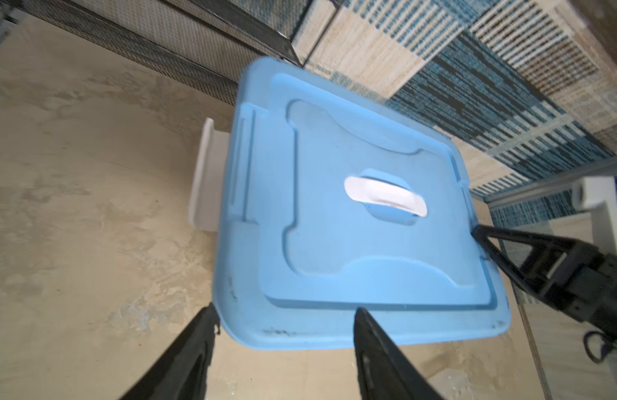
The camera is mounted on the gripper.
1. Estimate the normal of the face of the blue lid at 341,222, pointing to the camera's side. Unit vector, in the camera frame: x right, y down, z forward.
(0.51, -0.33, -0.80)
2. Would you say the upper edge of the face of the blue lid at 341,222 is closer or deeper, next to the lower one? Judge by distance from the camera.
deeper
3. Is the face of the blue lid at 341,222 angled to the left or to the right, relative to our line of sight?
right
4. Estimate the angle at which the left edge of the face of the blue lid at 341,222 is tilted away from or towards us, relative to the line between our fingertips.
towards by 24 deg
